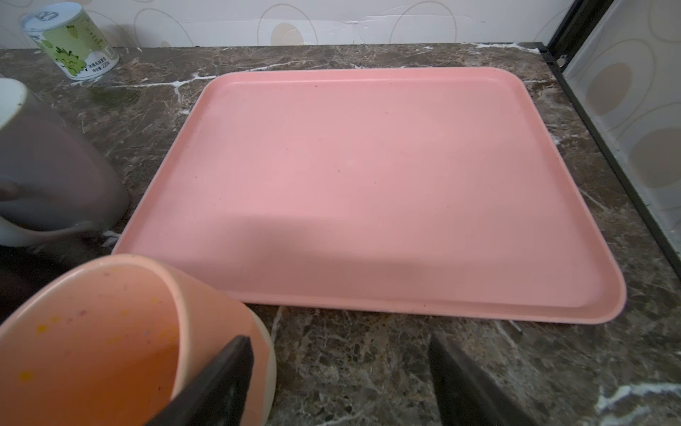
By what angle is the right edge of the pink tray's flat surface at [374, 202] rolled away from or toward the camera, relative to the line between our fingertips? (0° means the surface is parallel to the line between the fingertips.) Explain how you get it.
Normal (right, down, forward): (-0.06, -0.51, -0.86)
Line between the fingertips: (1.00, 0.00, 0.01)
Result: toward the camera by 4 deg
